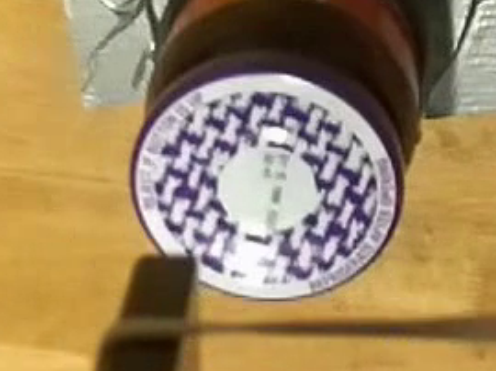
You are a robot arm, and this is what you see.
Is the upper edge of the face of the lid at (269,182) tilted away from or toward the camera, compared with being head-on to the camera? Toward the camera
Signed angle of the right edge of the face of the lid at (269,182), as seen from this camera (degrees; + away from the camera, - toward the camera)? -8
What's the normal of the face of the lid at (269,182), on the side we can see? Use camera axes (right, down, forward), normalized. [-0.13, 0.50, -0.86]
